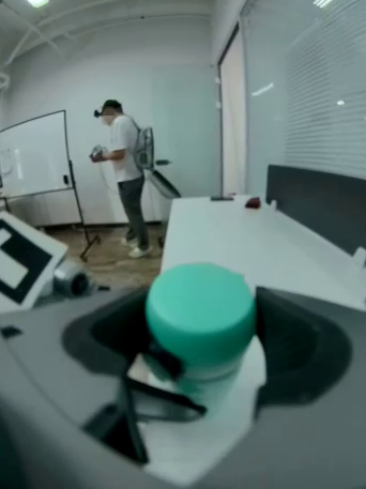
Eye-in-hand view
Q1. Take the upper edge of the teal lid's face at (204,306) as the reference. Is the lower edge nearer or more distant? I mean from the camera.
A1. nearer

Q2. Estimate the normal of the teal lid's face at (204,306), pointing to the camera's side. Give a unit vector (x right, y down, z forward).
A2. [0.01, -0.72, -0.69]

